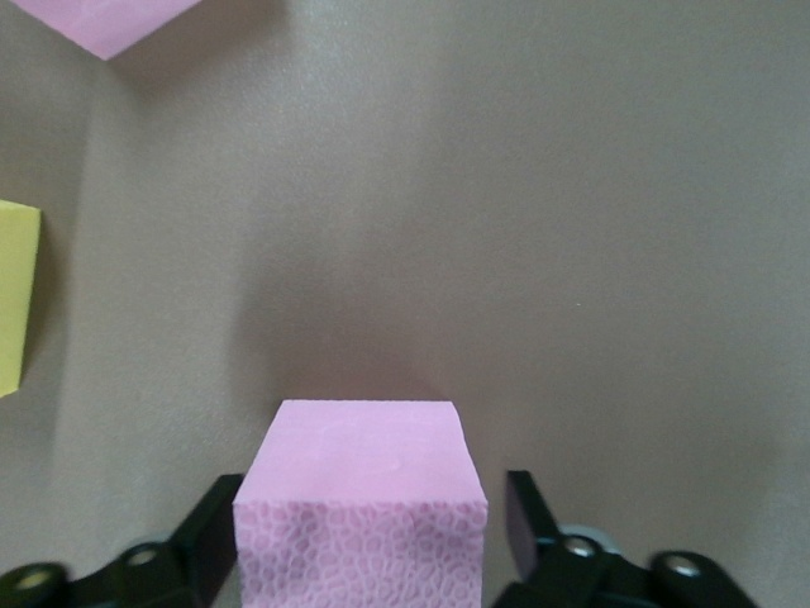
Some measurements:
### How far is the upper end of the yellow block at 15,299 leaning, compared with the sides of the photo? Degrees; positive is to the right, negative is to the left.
3

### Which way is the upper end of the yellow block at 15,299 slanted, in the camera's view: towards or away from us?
Towards us

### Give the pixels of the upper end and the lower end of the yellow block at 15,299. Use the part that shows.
20,203 and 9,395

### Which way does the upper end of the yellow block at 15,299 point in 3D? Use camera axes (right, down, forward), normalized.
[0.21, -0.96, -0.19]

